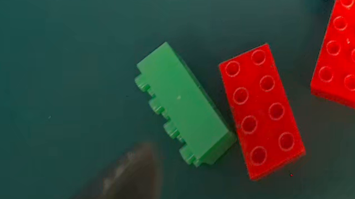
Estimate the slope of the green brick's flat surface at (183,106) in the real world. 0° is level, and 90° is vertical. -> 1 deg.
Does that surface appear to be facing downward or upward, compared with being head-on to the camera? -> Upward.
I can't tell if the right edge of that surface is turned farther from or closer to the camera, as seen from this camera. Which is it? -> Closer to the camera.
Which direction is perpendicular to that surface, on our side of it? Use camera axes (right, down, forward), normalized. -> x=-0.31, y=-0.20, z=-0.93
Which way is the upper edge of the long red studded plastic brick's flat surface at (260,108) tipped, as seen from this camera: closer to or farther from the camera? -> Farther from the camera.
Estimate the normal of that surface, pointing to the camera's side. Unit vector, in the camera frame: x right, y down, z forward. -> x=-0.31, y=-0.21, z=-0.93
